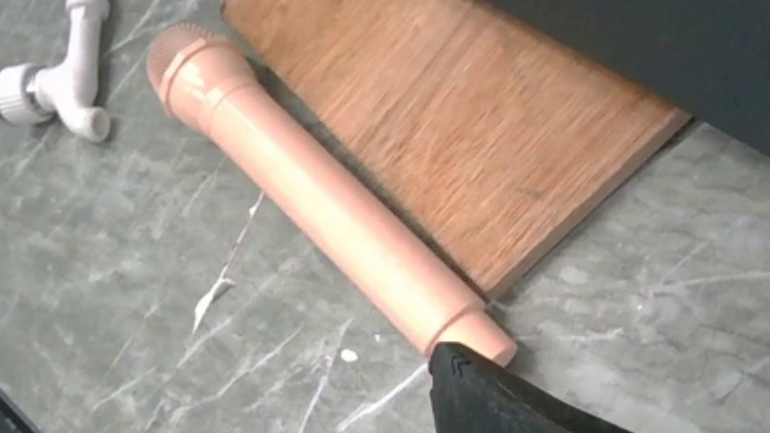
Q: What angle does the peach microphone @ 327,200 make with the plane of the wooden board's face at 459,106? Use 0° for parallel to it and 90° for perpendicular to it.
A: 5°
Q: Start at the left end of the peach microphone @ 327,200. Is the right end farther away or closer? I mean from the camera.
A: Closer
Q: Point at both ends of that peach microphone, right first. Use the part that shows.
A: 499,369 and 157,35
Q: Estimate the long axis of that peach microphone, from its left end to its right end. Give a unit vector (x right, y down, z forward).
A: x=0.66, y=0.63, z=-0.42
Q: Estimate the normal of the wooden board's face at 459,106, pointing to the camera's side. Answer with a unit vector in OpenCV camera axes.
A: x=-0.44, y=-0.26, z=-0.86
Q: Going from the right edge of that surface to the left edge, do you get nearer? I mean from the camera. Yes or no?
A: No
